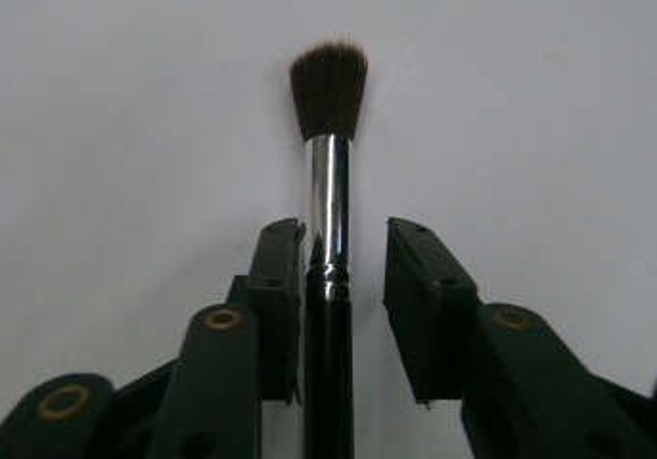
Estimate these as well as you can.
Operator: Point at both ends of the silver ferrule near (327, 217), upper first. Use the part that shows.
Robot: (327, 134) and (327, 299)
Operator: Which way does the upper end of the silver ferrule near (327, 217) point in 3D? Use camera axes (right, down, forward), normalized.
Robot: [0.00, -0.95, 0.33]
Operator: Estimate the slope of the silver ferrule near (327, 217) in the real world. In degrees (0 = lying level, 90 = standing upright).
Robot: 1°
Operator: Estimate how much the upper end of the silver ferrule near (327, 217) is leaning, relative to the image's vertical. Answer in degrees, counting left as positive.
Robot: 0
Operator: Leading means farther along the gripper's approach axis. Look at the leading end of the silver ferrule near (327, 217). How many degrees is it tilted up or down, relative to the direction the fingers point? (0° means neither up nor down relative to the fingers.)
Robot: 53° up
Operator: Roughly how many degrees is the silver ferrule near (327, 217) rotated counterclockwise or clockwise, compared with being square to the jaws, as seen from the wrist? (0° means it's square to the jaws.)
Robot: 1° clockwise
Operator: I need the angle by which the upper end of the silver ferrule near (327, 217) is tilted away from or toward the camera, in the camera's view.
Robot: 21° away from the camera
